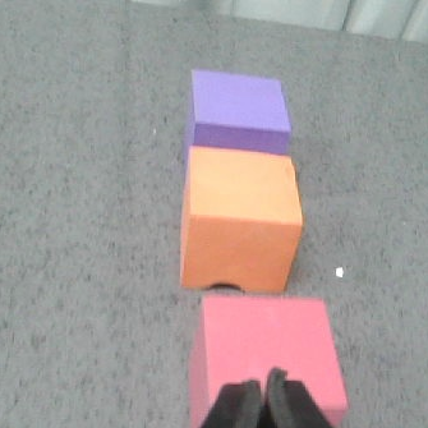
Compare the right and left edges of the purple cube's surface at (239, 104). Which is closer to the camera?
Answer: left
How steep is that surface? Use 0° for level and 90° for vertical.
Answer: 0°
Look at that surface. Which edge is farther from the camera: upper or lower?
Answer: upper
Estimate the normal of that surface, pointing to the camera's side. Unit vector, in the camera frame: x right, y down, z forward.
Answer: x=0.13, y=-0.74, z=-0.66
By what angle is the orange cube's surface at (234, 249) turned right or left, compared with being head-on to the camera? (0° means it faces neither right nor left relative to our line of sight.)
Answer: 1° right
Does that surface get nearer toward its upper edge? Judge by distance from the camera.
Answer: yes
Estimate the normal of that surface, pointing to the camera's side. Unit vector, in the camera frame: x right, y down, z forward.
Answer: x=-0.01, y=0.68, z=-0.73
